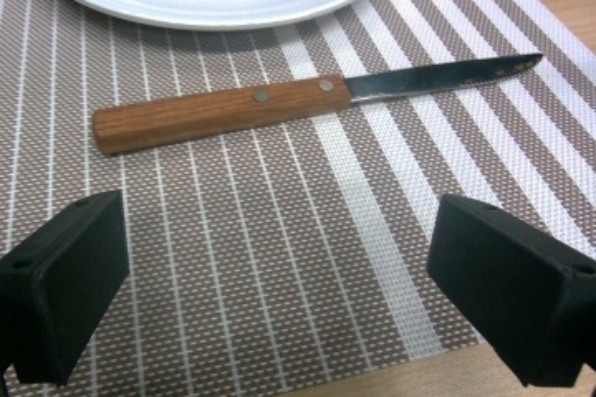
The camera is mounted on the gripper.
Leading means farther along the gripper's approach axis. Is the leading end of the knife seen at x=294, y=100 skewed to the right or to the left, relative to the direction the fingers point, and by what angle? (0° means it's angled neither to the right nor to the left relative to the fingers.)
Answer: to the right by 73°
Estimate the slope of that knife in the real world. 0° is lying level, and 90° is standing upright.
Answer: 4°
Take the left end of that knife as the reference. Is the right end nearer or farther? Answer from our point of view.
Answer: farther
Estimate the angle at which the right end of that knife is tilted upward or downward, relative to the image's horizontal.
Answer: upward by 9°
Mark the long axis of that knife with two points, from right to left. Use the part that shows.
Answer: x=540, y=61 and x=92, y=133
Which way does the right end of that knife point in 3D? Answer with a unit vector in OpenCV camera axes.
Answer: [0.90, -0.21, 0.37]
